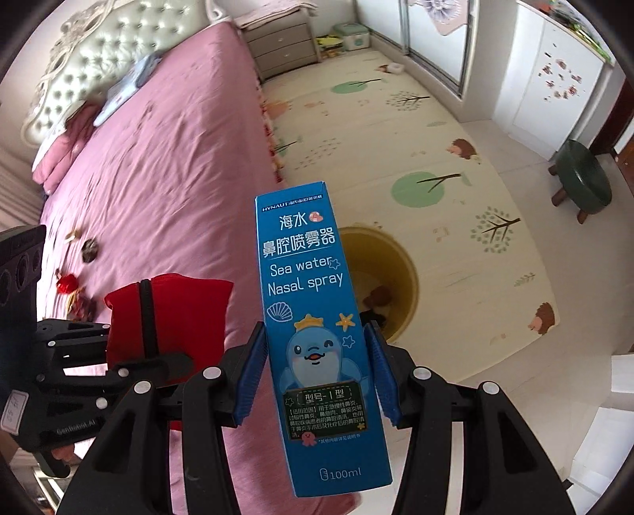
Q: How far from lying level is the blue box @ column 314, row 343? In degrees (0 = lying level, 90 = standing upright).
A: 9 degrees
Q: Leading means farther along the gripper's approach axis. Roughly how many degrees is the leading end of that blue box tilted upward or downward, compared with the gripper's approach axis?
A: Upward by 47 degrees
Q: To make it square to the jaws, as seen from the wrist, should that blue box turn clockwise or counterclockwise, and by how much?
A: Turn it clockwise by 13 degrees
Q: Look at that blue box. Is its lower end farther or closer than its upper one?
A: Closer
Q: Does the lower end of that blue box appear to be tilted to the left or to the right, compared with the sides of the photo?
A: To the right
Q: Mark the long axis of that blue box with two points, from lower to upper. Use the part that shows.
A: column 343, row 495 and column 289, row 186
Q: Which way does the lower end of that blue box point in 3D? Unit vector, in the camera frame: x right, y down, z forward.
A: [0.17, 0.86, -0.49]
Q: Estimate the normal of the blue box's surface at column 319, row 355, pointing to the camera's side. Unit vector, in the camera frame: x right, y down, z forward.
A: [-0.13, -0.47, -0.87]
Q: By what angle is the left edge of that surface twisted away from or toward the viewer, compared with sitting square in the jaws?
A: Away from the viewer by 8 degrees
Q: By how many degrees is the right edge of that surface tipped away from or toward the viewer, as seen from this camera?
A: Toward the viewer by 7 degrees
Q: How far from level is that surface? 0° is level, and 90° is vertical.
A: 11 degrees
